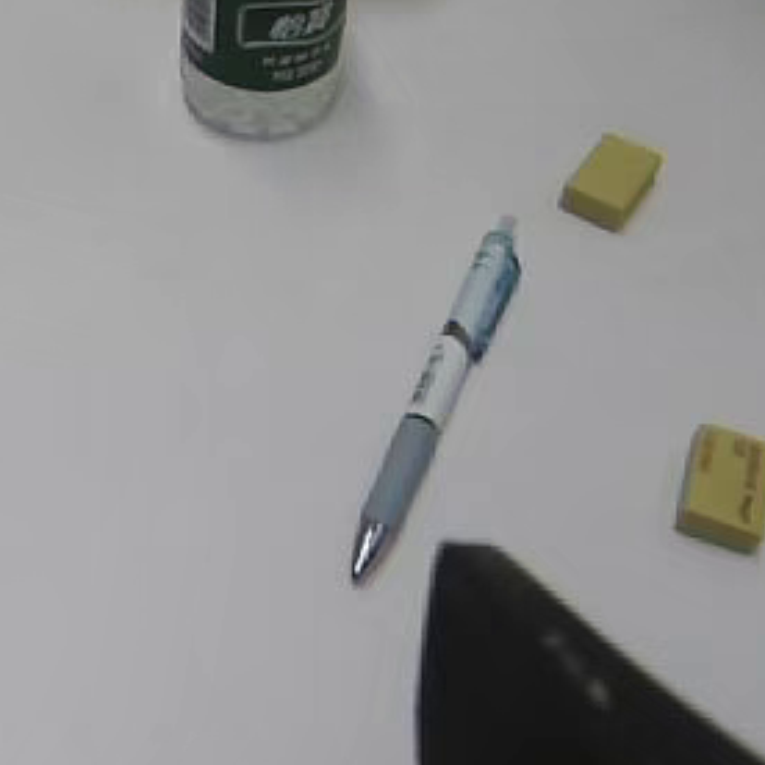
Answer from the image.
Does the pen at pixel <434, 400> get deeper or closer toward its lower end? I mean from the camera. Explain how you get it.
Ends: lower <352, 580>; upper <518, 220>
Axis, upper to lower (right, down, forward): (-0.35, 0.72, -0.60)
Result: Closer

